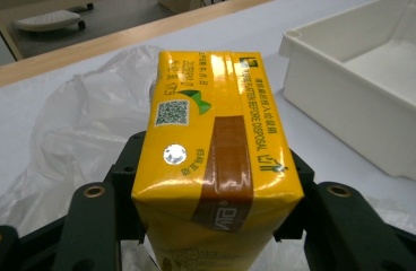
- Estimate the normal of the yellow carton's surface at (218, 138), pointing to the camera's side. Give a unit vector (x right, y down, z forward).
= (0.09, -0.61, -0.79)
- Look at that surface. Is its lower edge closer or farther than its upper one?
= closer
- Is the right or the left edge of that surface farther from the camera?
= the right edge
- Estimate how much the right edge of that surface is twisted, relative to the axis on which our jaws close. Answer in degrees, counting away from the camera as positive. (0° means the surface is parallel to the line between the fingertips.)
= -1
